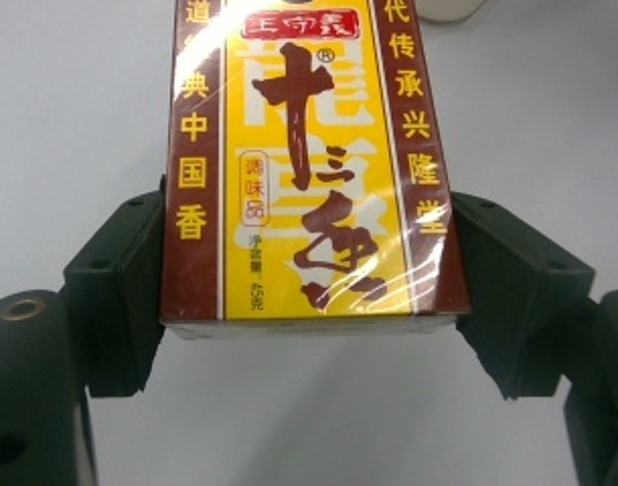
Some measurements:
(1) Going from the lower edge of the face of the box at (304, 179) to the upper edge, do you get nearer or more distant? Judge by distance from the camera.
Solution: More distant.
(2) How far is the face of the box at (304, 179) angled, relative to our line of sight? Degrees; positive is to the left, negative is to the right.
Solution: -5
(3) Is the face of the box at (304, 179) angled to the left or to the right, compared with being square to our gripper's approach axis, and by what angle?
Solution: 2 degrees right.
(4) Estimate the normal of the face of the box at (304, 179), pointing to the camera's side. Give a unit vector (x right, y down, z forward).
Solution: (0.09, -0.32, -0.94)
